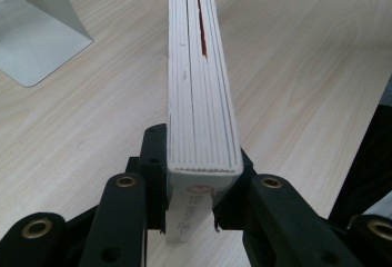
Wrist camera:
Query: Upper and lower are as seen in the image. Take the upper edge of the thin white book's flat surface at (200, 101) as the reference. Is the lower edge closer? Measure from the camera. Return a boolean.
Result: true
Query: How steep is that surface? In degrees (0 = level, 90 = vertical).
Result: 2°
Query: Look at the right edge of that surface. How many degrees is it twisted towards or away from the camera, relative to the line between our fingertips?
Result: 3° away
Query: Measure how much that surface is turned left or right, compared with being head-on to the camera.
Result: 12° right
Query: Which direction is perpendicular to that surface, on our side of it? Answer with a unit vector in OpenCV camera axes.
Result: (0.16, -0.53, -0.84)
